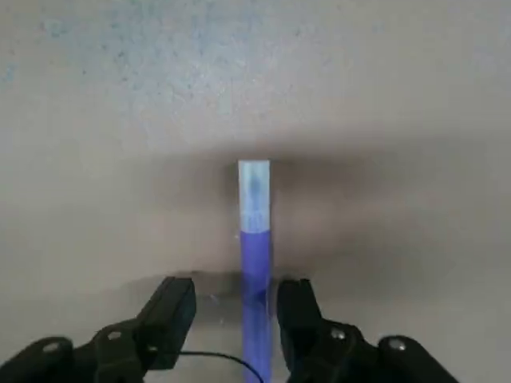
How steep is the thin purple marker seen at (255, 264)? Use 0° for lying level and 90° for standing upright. 2 degrees.
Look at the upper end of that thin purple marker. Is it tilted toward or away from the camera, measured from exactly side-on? Toward the camera.
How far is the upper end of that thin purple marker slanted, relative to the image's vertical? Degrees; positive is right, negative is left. -1
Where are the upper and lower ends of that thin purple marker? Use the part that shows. (254, 160) and (256, 382)
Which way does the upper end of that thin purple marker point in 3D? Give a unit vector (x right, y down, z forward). (-0.01, -0.99, -0.16)
